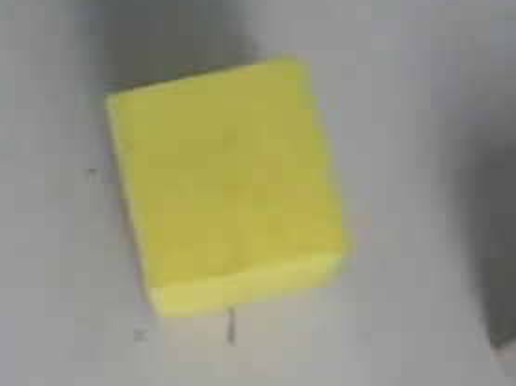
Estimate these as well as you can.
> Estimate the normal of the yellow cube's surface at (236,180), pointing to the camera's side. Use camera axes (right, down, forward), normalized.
(0.04, -0.28, -0.96)
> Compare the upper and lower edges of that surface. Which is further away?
Upper
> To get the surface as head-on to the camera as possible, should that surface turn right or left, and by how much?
Turn it 1 degree left
